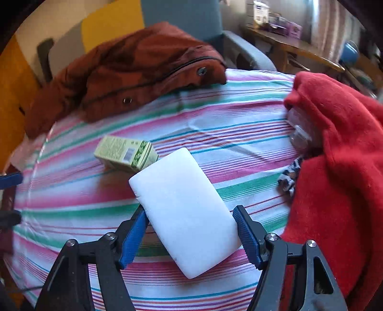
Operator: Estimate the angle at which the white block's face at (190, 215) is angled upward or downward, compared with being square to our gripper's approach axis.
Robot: 37 deg up
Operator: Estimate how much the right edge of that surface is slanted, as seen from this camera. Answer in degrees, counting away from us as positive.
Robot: 1
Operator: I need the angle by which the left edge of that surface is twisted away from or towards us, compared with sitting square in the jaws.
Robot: 1 deg towards
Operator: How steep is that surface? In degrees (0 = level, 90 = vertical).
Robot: 9 deg
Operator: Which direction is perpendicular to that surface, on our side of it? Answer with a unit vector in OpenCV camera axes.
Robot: x=0.02, y=-0.45, z=-0.89
